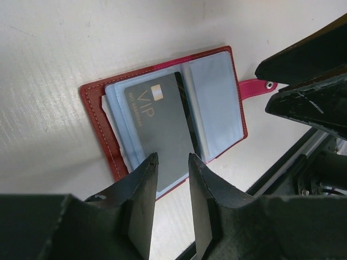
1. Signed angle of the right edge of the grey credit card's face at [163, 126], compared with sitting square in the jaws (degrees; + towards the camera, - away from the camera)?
-39
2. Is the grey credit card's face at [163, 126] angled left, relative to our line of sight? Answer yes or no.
no
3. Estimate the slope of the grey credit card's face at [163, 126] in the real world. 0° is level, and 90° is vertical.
1 degree
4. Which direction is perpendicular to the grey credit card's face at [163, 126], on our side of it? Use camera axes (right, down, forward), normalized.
[0.62, 0.06, -0.78]
